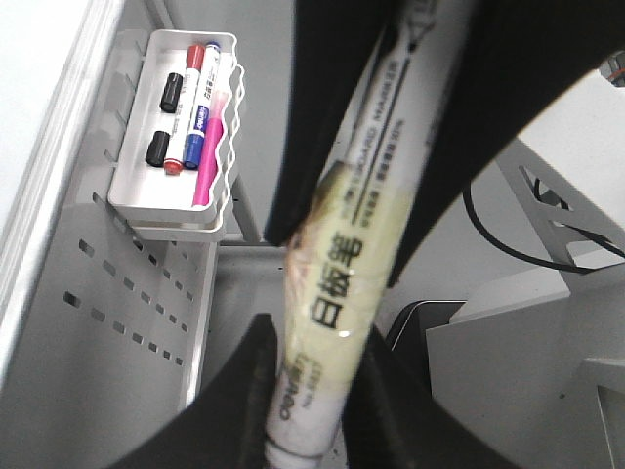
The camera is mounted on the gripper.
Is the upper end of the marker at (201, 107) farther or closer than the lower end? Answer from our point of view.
Farther.
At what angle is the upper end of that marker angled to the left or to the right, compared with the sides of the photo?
11 deg to the right.
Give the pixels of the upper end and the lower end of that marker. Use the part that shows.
(214, 42) and (189, 168)
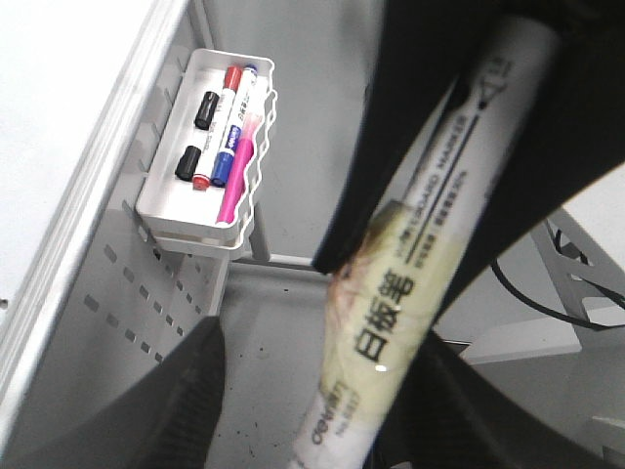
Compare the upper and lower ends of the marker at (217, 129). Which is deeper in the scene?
The upper end.
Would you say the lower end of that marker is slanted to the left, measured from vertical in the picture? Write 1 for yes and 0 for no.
1
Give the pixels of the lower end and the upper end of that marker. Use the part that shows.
(196, 189) and (237, 67)
